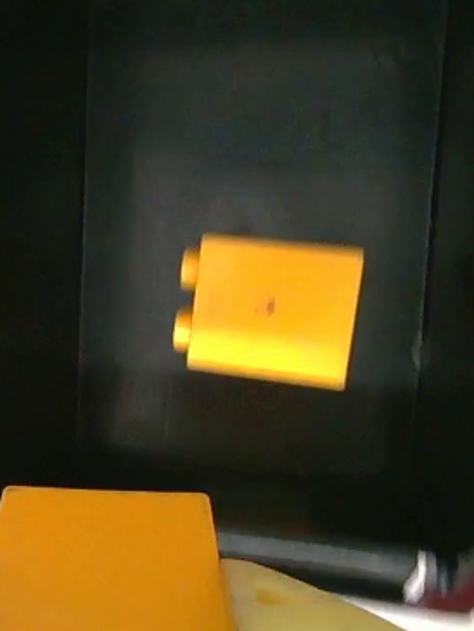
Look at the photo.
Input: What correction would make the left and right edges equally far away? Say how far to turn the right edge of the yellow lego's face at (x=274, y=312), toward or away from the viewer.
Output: Turn it away from the viewer by 2°
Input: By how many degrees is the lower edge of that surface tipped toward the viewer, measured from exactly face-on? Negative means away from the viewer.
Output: 0
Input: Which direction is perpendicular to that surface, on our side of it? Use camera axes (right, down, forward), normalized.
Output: (-0.09, 0.01, -1.00)
